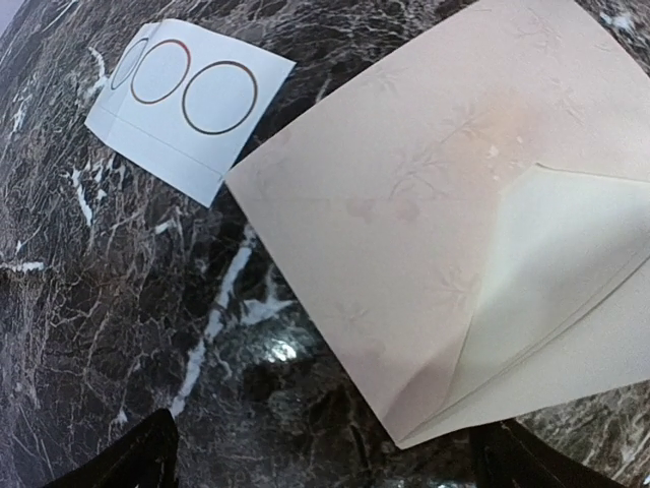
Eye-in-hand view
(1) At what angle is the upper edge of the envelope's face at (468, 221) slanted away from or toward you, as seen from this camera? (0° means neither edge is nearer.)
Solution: 10° away
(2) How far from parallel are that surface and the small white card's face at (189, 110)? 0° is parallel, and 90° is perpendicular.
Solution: 13°
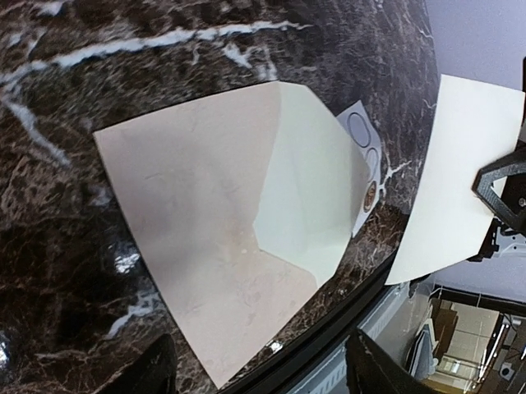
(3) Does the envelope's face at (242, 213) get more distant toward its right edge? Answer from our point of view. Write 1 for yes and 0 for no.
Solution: 1
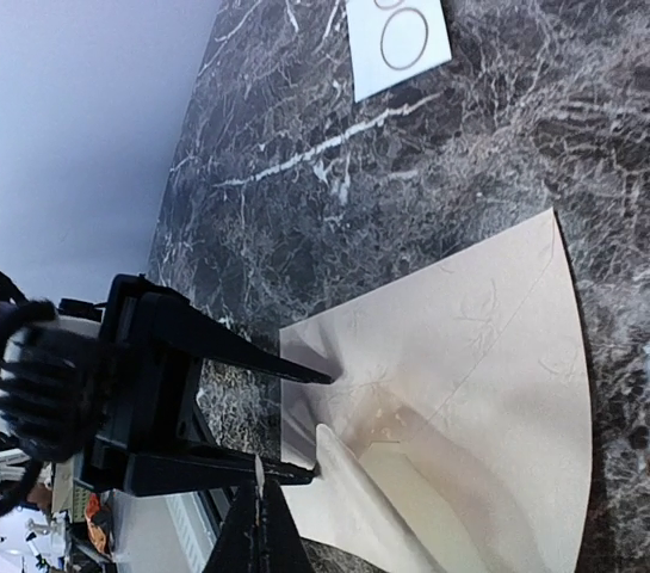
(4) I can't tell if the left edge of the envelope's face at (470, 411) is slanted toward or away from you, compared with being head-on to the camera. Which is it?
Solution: away
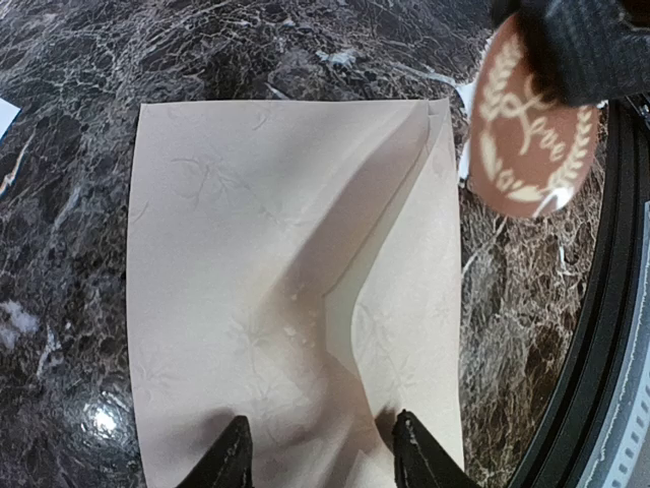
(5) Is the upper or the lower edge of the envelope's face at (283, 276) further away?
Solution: upper
